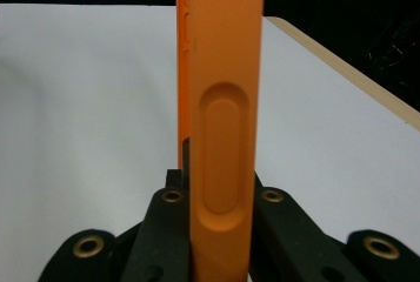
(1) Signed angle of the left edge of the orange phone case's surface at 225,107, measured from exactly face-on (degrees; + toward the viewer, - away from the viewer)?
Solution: 8
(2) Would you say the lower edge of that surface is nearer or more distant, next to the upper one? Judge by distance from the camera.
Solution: More distant.
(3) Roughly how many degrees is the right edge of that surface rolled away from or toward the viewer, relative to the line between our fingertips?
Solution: Toward by 1°.
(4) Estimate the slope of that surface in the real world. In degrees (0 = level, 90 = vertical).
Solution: 62°.
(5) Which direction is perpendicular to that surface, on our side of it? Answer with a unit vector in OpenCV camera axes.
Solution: [0.07, 0.30, -0.95]
